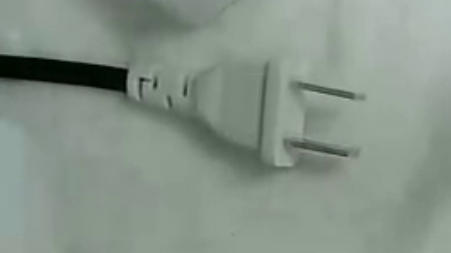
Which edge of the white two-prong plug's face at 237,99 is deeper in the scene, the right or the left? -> left
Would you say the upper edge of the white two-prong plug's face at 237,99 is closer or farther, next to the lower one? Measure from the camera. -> farther
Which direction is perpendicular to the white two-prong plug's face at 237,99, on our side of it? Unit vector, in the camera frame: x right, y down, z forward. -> (-0.37, -0.11, -0.92)
